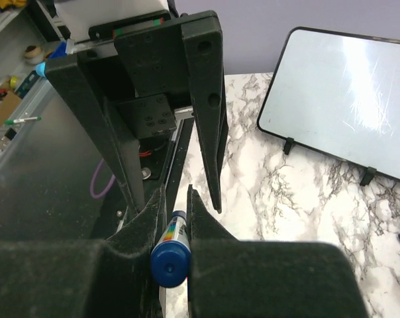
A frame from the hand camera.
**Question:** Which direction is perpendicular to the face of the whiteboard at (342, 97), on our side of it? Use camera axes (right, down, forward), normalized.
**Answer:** [-0.53, 0.09, -0.85]

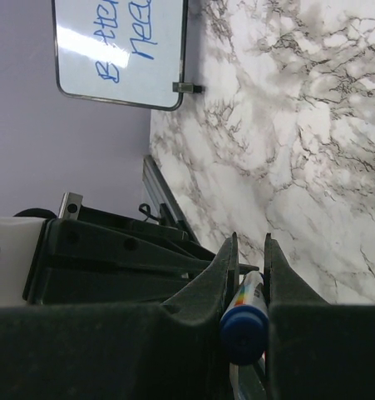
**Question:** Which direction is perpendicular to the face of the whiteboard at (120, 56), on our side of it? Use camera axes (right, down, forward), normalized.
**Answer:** [-0.47, 0.25, -0.85]

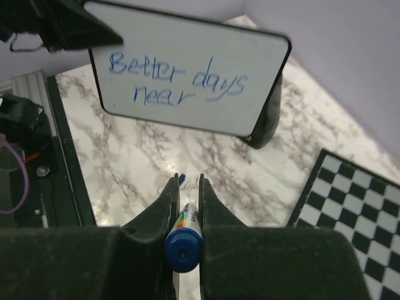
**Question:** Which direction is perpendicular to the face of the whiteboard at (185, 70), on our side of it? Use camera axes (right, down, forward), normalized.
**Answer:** [-0.10, 0.77, -0.63]

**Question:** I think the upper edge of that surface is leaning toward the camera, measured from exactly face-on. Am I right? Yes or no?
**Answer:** yes

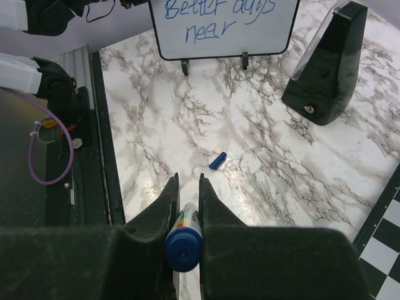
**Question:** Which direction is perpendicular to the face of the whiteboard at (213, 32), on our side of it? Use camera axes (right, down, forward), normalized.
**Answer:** [0.02, 0.81, -0.59]

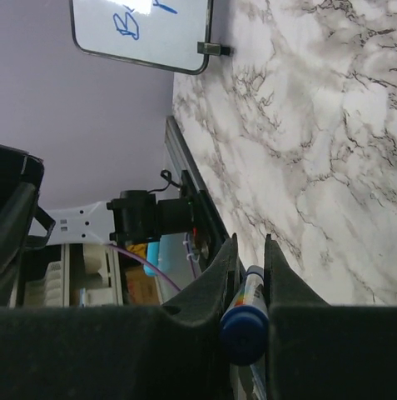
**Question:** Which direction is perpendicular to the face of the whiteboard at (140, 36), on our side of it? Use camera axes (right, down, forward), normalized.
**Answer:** [-0.49, 0.35, -0.80]

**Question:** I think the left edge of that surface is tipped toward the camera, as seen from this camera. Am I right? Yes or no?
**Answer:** no

